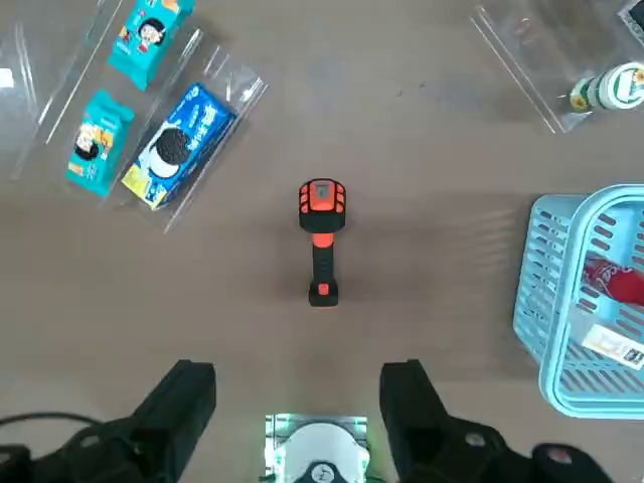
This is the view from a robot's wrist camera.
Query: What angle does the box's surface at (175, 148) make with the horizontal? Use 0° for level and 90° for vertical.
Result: 3°
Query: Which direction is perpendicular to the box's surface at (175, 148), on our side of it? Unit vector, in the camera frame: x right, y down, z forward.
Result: (-0.05, 0.22, -0.97)
